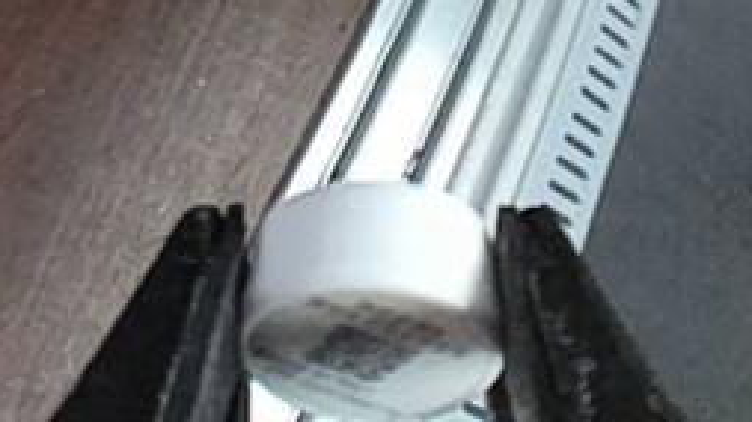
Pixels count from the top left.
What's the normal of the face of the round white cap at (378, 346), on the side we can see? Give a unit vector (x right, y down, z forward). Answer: (-0.02, 0.79, -0.61)
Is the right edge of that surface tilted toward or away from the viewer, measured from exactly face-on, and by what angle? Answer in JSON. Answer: {"direction": "toward", "degrees": 3}
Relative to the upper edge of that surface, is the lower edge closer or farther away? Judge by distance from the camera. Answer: Farther away
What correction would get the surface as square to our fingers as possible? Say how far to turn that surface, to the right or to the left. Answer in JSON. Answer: {"turn": "right", "degrees": 1}
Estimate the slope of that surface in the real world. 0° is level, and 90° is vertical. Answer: 62°
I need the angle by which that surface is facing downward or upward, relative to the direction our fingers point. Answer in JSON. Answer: {"direction": "down", "degrees": 1}
